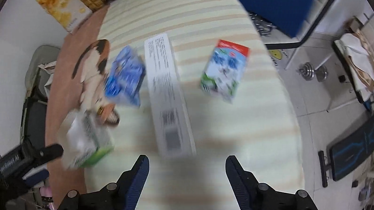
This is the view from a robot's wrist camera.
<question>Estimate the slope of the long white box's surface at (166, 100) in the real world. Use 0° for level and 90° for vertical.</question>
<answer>6 degrees</answer>
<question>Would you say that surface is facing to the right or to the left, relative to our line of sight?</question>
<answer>Left</answer>
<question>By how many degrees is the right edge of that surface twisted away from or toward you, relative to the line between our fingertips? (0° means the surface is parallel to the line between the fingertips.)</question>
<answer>Toward by 8 degrees</answer>
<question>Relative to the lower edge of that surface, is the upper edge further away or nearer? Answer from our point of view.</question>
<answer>Further away</answer>
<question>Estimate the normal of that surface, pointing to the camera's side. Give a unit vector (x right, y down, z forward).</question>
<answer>x=-0.13, y=-0.28, z=-0.95</answer>
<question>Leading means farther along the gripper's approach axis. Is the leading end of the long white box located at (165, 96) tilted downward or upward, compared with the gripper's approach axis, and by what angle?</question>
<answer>Up by 63 degrees</answer>
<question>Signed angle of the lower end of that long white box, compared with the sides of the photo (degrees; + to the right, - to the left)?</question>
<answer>10</answer>
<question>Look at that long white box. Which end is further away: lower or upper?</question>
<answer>Upper</answer>
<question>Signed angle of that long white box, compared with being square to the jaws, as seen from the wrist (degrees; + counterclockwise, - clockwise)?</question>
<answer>14</answer>
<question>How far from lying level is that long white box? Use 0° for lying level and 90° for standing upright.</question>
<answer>0 degrees</answer>
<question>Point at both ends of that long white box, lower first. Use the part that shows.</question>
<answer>(178, 158) and (155, 34)</answer>
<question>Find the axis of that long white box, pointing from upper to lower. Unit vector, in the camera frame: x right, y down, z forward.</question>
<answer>x=0.21, y=0.93, z=-0.30</answer>
